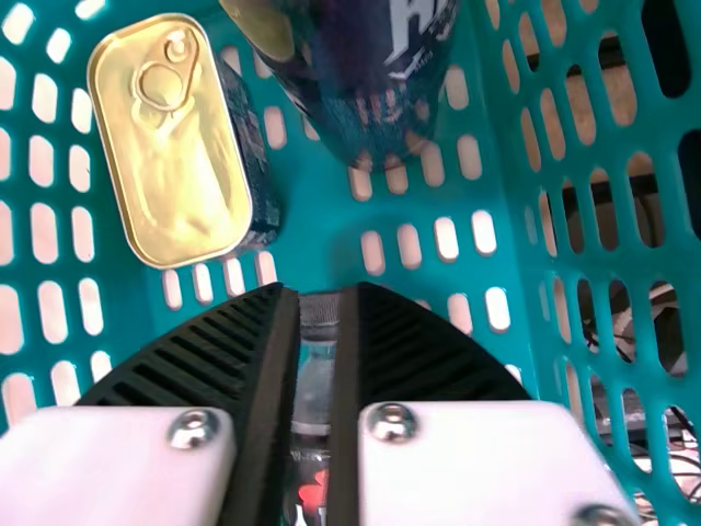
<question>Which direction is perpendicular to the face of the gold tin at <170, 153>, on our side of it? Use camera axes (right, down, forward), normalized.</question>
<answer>[-0.10, 0.02, -0.99]</answer>
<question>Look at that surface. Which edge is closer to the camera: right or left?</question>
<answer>Right.</answer>
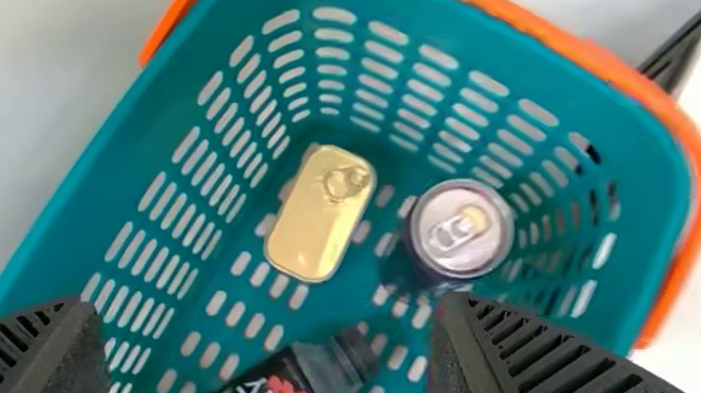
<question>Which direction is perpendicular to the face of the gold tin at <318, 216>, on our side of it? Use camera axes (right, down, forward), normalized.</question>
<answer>[0.09, -0.27, -0.96]</answer>
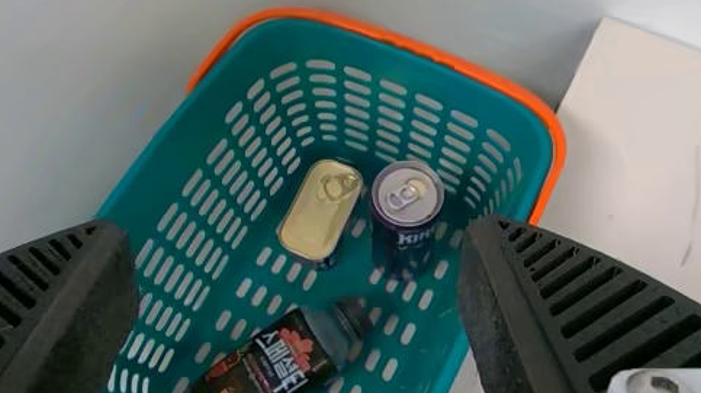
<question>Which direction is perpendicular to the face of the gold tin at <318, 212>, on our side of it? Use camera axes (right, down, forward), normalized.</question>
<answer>[-0.04, -0.39, -0.92]</answer>
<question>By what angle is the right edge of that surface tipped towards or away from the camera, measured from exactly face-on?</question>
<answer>6 deg towards.</answer>
